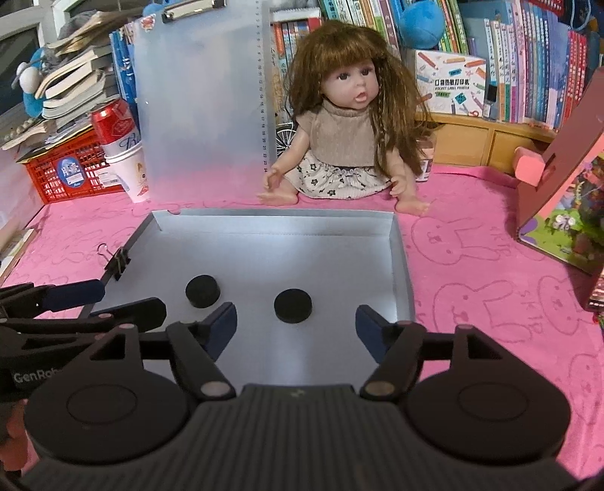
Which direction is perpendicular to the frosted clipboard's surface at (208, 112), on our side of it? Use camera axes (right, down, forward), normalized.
x=-0.14, y=0.42, z=-0.90
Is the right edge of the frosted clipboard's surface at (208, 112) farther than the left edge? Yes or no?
No
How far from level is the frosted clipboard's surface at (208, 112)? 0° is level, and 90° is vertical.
70°
